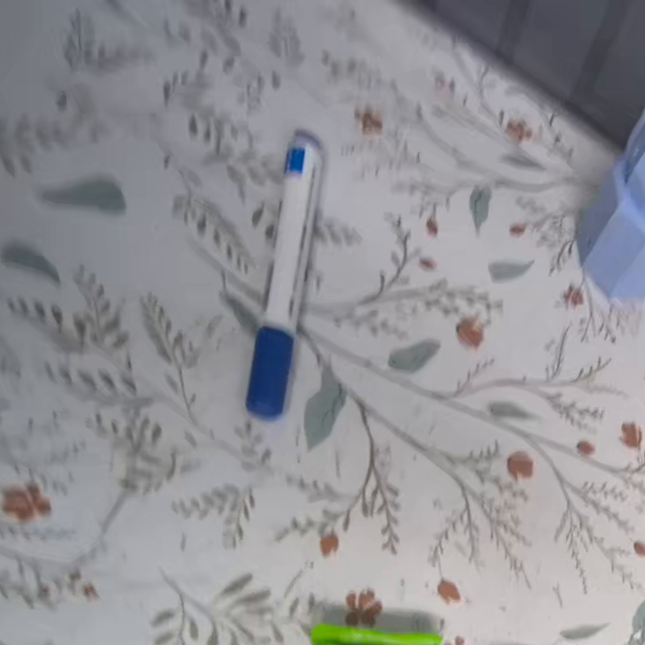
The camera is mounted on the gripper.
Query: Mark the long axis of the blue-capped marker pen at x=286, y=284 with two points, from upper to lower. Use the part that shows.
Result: x=310, y=135 and x=263, y=419
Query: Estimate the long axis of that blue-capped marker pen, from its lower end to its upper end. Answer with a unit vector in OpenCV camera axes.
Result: (0.17, -0.84, 0.51)
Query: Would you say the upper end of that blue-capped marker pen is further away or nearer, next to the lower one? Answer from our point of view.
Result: further away
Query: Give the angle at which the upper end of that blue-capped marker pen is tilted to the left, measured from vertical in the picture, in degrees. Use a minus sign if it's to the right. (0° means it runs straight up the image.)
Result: -9
